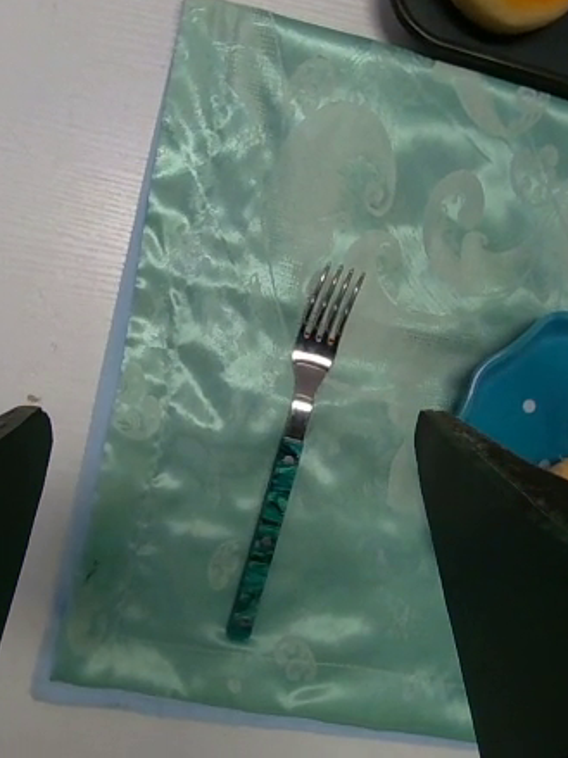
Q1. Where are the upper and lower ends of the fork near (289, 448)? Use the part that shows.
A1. (338, 266) and (237, 641)

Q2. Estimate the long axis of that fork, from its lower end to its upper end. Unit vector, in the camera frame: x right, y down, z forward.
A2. (0.26, -0.96, 0.04)

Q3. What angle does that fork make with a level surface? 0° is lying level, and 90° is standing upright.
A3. 1 deg

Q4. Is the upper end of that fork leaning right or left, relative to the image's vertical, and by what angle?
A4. 15 deg right

